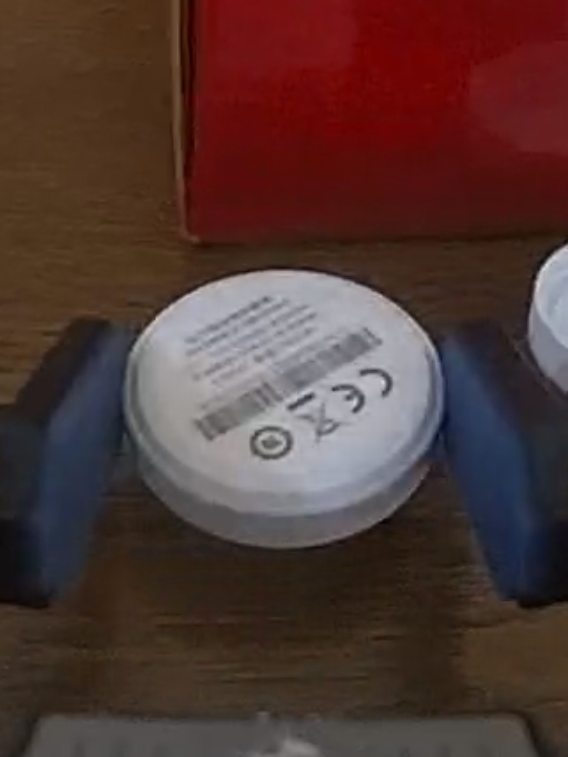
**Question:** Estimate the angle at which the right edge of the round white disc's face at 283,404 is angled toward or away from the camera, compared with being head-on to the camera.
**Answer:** 4 deg toward the camera.

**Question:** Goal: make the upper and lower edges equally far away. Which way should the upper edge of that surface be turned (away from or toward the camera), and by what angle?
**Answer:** Turn it 39 deg toward the camera.

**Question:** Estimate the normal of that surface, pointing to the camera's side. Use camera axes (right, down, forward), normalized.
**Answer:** x=-0.06, y=-0.65, z=-0.76

